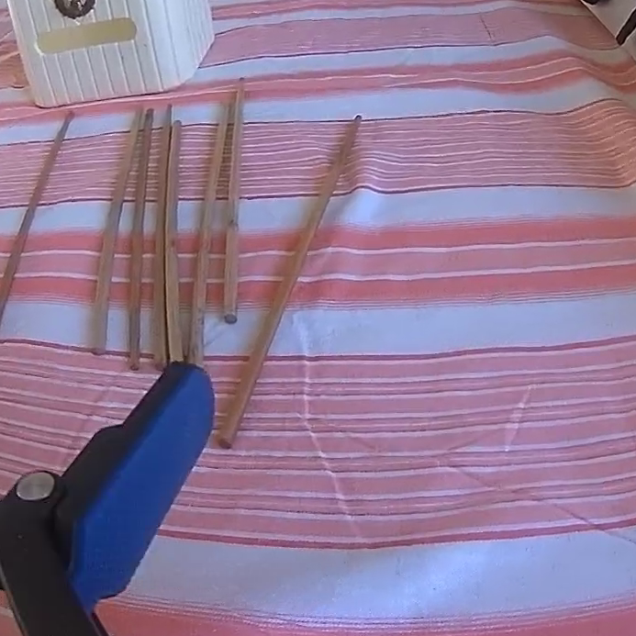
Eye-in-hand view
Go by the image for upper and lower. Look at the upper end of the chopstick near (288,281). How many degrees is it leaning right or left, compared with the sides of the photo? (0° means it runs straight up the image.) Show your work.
Ends: upper (360,116); lower (223,448)
Result: Right by 22 deg
